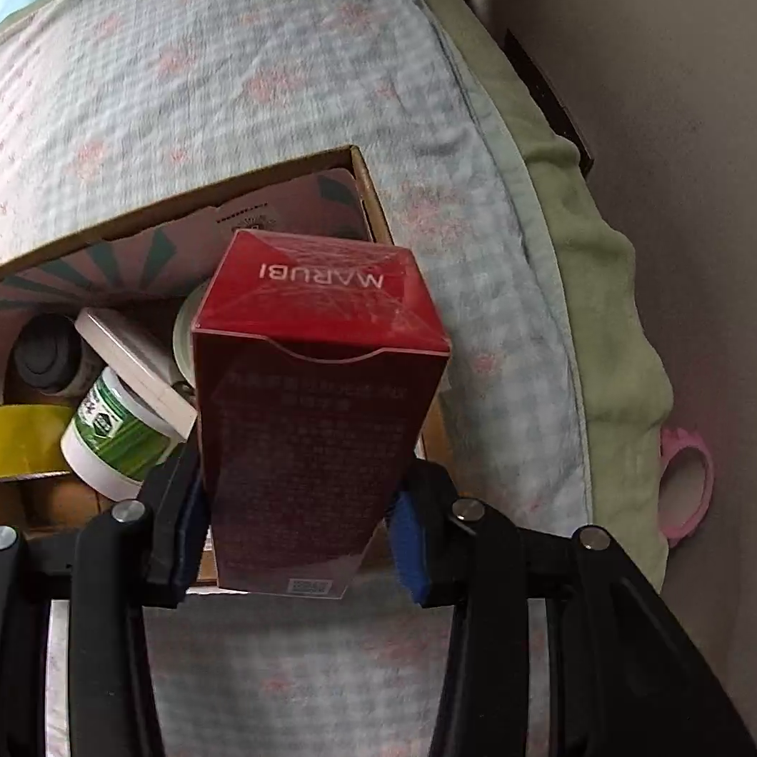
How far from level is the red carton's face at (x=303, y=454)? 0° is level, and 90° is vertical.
44°.
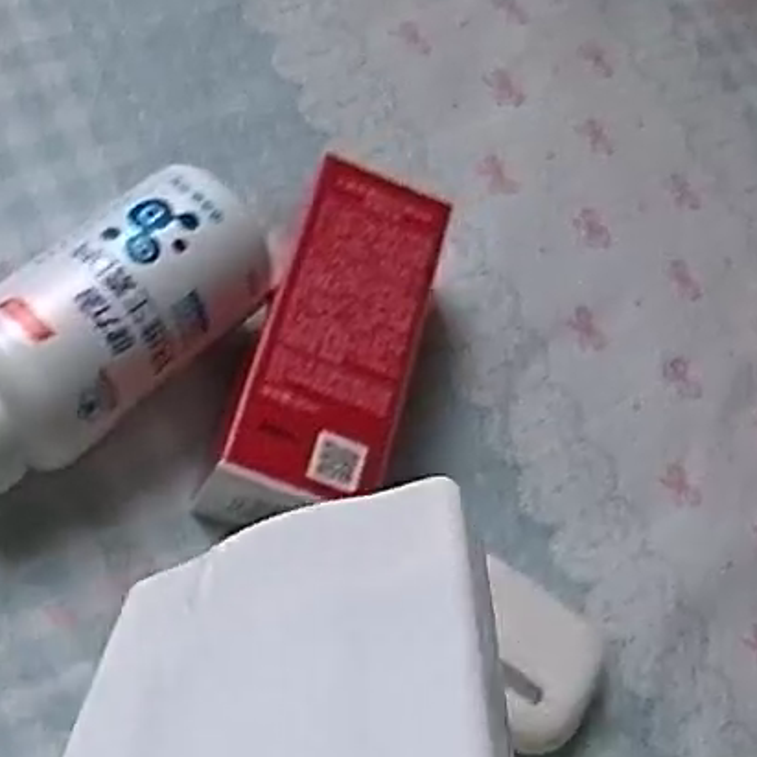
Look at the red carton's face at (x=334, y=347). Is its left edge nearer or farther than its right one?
Nearer.
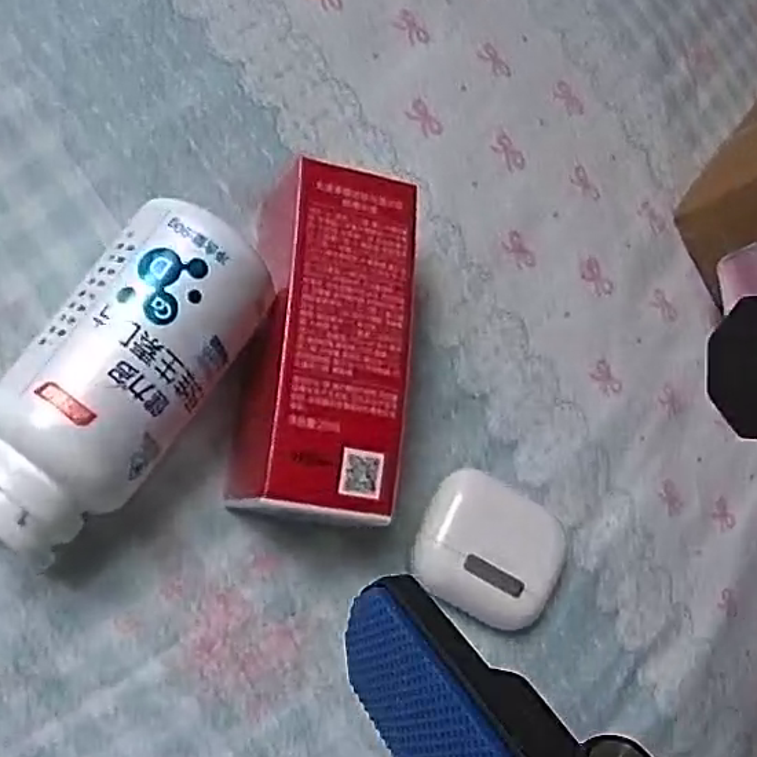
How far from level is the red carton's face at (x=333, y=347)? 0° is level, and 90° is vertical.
0°.
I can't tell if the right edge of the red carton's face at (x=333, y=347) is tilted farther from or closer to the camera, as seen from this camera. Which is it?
Farther from the camera.
